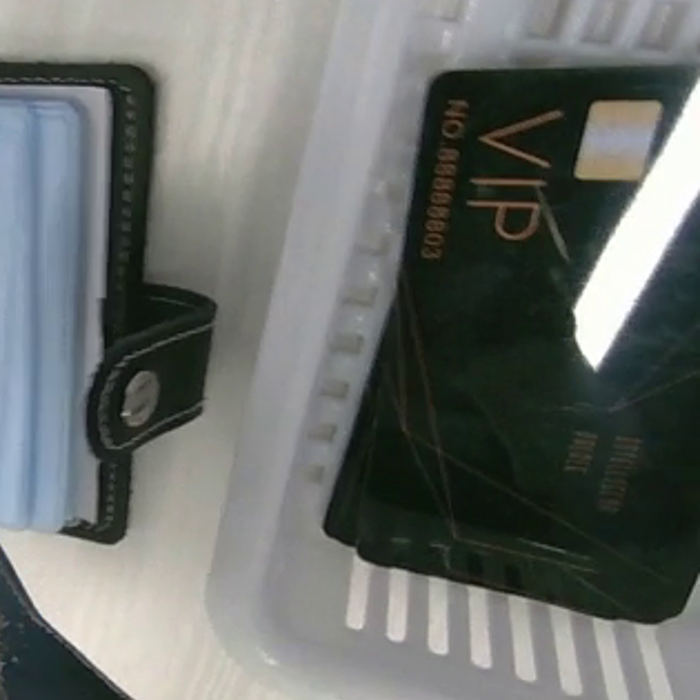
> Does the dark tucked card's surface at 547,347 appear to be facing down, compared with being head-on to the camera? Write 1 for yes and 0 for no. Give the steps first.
Normal (right, down, forward): (-0.04, 0.37, -0.93)
Result: 1
